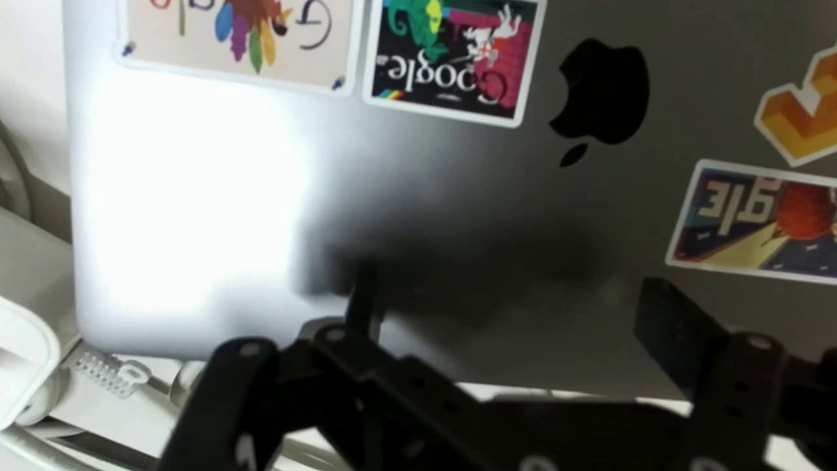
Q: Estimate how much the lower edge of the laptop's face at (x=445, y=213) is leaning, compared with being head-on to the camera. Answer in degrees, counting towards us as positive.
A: -18
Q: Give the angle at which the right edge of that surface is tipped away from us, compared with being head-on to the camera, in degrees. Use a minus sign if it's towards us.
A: 6
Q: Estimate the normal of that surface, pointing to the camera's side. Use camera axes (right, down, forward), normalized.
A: x=0.05, y=0.35, z=-0.94
